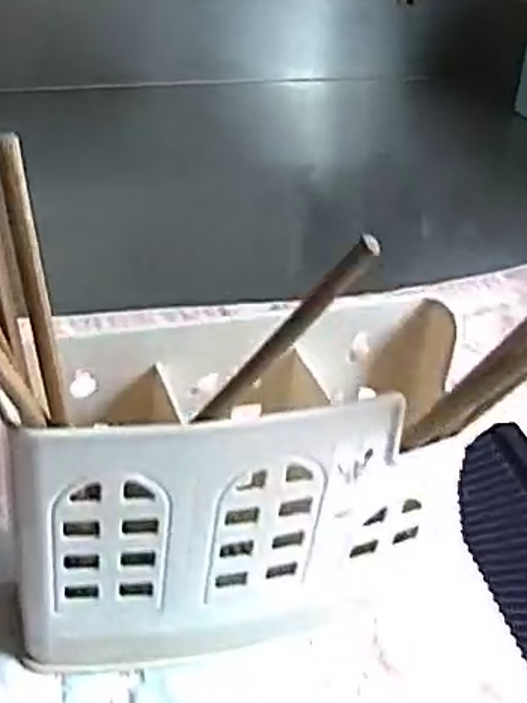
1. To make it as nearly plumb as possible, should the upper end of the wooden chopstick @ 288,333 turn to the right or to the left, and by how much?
turn it to the left by 29°
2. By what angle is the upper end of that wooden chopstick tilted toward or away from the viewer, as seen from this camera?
toward the viewer by 31°
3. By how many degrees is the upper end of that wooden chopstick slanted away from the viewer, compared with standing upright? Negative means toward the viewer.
-4
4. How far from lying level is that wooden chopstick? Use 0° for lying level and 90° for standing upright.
61°
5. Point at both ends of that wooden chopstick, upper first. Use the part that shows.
375,238 and 200,427
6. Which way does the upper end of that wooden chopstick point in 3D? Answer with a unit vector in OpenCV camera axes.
x=0.57, y=-0.62, z=-0.53
